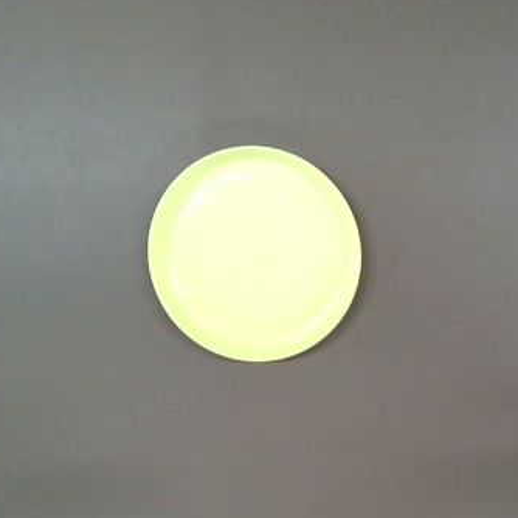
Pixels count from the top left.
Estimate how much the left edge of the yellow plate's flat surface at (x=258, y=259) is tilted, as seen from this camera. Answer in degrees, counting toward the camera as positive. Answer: -8
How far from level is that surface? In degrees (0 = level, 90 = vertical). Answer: 1 degree
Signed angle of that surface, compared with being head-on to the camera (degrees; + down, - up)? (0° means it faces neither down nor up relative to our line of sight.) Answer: 2
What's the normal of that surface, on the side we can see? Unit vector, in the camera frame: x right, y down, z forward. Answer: [-0.13, 0.03, -0.99]
